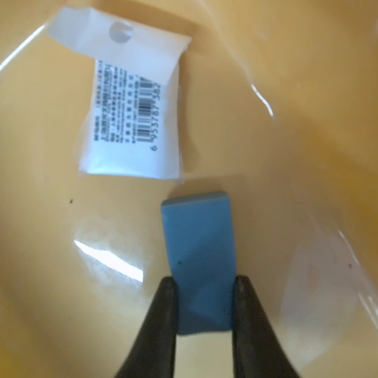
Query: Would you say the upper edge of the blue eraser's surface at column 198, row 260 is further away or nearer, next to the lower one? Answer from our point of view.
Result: nearer
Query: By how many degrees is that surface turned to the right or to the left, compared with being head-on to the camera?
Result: 0 degrees
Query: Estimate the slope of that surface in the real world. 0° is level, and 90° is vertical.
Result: 8 degrees
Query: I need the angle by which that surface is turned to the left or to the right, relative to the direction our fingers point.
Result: 0 degrees
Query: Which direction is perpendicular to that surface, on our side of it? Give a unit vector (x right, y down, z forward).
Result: (-0.04, 0.18, -0.98)
